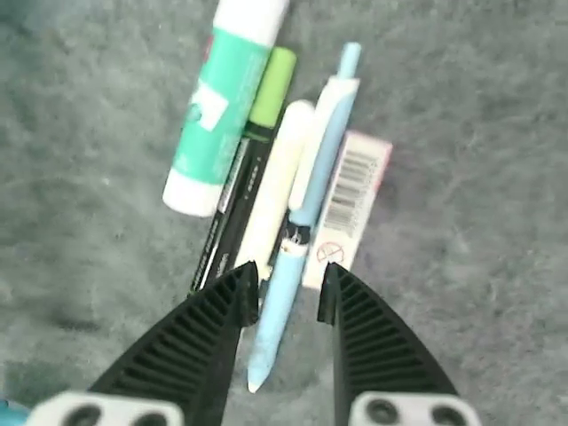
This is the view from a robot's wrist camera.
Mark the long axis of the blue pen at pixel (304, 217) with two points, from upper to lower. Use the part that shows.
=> (357, 43) and (252, 392)
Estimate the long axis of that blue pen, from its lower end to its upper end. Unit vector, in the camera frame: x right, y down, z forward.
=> [0.27, -0.93, -0.25]
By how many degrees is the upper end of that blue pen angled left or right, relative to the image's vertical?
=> 17° right.
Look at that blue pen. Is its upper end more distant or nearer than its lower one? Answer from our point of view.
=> Nearer.
